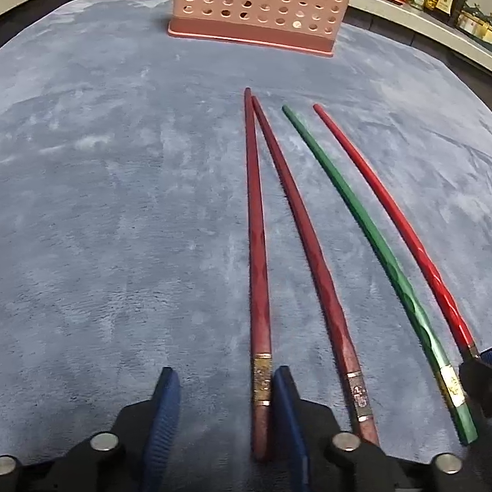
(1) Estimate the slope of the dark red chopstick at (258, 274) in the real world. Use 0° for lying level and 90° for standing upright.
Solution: 0°.
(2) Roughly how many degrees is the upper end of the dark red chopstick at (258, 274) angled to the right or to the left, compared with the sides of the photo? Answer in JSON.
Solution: {"direction": "left", "degrees": 2}
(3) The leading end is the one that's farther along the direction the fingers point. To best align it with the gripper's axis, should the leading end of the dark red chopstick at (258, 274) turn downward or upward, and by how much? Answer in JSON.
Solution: {"turn": "down", "degrees": 44}
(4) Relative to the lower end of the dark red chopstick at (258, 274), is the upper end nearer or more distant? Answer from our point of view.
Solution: More distant.
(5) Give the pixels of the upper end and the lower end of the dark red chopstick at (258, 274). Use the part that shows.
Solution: (247, 88) and (261, 461)
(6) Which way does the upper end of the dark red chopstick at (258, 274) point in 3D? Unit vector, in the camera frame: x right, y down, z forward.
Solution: (-0.02, -0.80, 0.60)
